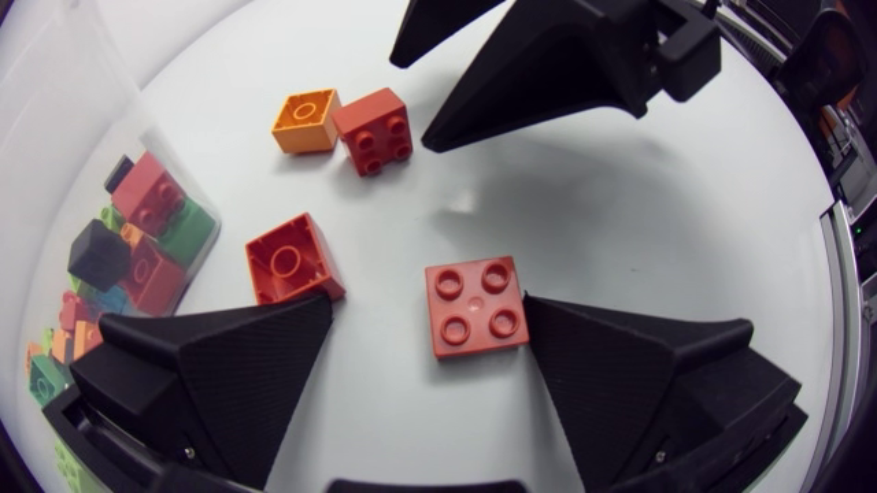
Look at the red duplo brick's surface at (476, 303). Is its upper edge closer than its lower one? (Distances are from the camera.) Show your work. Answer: Normal (right, down, forward): x=-0.03, y=-0.38, z=-0.92
Result: nope
